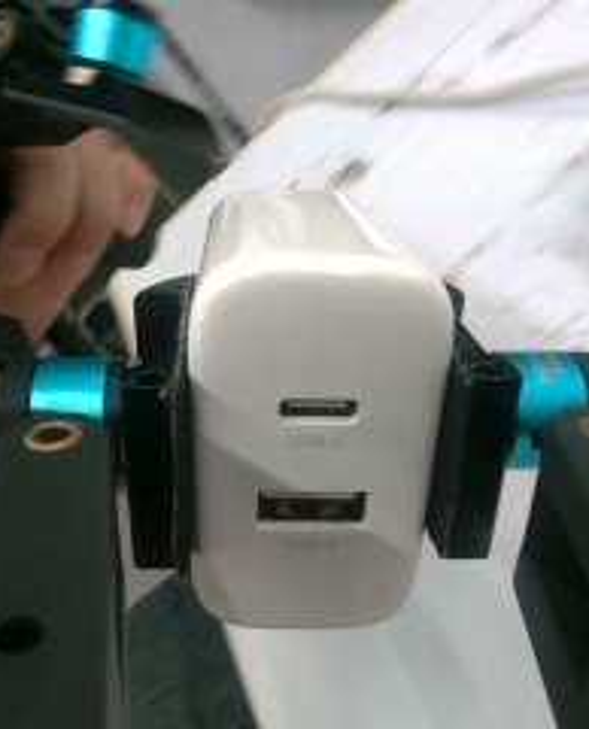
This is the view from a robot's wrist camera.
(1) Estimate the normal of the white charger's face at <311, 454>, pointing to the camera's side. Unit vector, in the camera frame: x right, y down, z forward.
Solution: (0.07, 0.35, -0.94)
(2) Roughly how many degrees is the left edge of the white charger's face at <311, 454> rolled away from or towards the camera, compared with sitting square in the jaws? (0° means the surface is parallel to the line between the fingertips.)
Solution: Away from the camera by 1 degree.
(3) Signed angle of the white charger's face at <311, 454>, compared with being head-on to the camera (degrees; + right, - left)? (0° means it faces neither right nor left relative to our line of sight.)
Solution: 6
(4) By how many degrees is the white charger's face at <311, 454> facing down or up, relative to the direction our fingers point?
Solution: Down by 2 degrees.
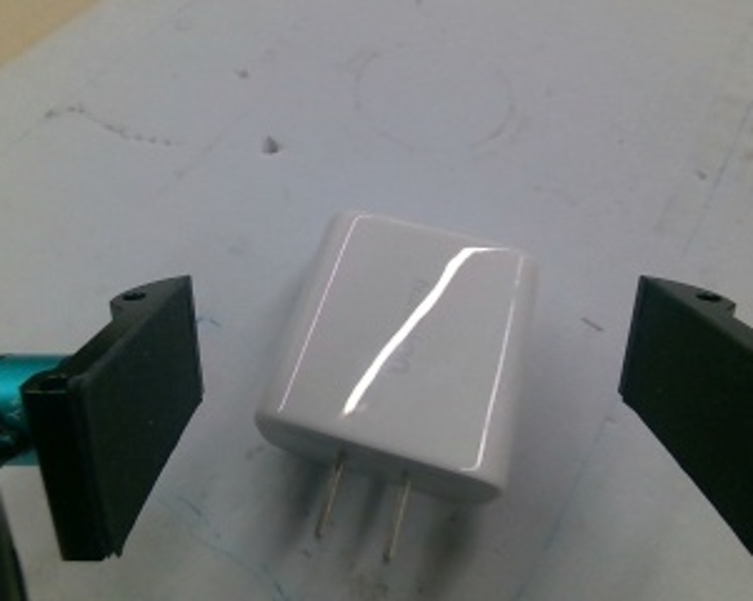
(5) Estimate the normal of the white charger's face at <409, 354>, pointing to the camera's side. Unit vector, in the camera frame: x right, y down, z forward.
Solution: (0.03, -0.48, -0.88)
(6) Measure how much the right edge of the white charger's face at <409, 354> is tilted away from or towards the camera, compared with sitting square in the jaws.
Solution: 0 degrees.
